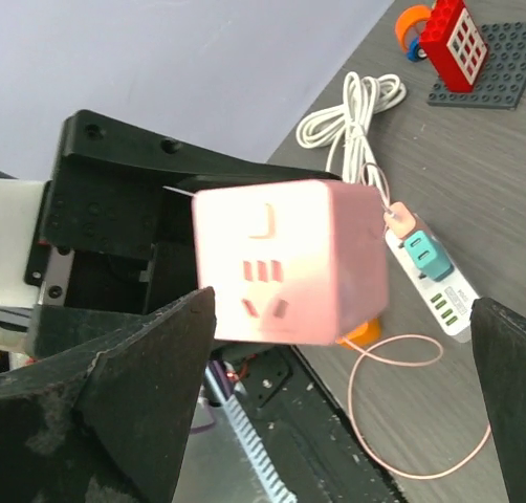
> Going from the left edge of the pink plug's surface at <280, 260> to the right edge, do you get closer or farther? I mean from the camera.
closer
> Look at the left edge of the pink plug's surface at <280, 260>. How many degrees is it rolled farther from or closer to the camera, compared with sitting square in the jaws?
farther by 22°
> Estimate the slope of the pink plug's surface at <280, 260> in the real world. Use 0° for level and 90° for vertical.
31°
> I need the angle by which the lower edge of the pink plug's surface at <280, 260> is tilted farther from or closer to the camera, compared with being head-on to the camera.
farther by 7°
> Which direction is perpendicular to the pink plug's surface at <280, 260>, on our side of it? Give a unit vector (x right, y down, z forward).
[-0.54, 0.09, -0.84]
